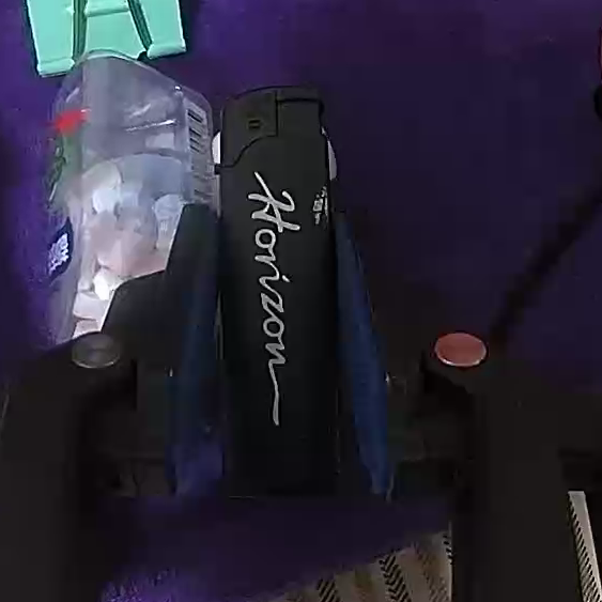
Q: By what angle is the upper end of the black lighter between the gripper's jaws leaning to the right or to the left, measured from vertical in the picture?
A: 3° to the left
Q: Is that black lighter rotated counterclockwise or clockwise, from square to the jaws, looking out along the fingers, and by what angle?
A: 4° counterclockwise
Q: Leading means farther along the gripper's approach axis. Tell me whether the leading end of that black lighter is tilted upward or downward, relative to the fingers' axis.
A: upward
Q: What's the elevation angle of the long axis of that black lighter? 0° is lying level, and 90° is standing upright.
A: 5°
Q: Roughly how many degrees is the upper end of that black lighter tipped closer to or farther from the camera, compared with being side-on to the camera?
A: 7° farther from the camera
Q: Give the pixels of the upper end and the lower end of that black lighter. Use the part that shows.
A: (269,90) and (289,494)
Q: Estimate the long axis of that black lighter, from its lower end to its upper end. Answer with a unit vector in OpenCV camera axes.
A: (-0.06, -0.99, 0.09)
